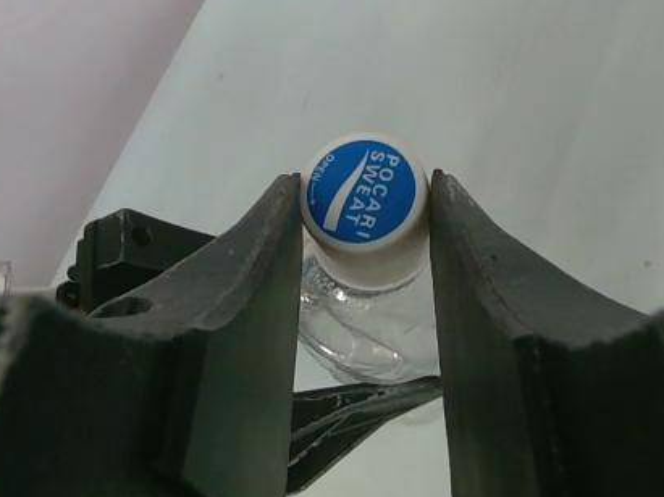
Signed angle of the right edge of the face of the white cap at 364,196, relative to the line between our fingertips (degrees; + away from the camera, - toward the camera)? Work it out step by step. Normal (right, down, forward): x=-0.11, y=-0.13, z=-0.98
Line between the fingertips: x=1.00, y=0.00, z=-0.07
Result: -3
